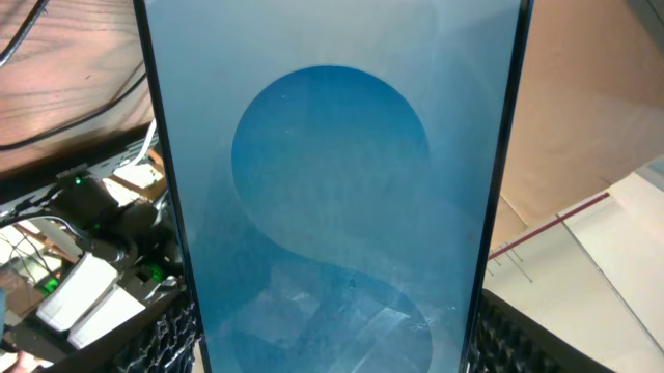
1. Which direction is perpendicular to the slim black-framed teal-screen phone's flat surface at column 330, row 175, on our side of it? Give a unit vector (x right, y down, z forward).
(0.00, 0.29, -0.96)
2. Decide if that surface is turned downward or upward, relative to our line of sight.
Down.
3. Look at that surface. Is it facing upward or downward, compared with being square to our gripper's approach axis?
Up.
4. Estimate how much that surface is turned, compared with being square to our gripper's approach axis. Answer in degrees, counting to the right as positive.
1
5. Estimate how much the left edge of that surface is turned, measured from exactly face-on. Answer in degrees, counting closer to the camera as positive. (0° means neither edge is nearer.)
0
